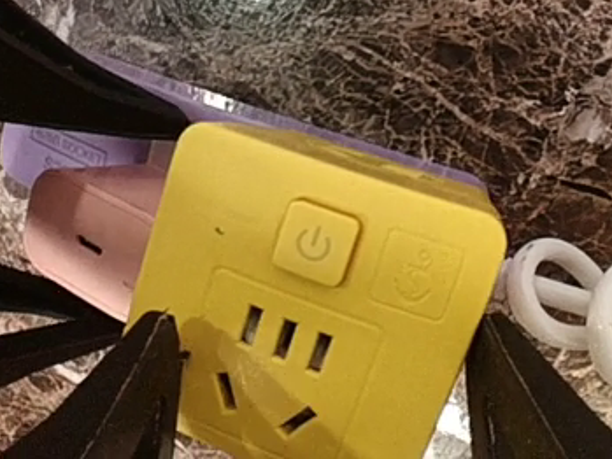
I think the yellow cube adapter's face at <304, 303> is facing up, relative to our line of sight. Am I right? No
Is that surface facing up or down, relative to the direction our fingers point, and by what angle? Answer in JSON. {"direction": "up", "degrees": 38}
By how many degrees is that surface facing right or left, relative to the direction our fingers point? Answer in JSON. {"direction": "left", "degrees": 16}
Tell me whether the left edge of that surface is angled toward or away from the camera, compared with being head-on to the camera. Away
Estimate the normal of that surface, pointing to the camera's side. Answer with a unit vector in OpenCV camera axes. (-0.25, 0.10, -0.96)
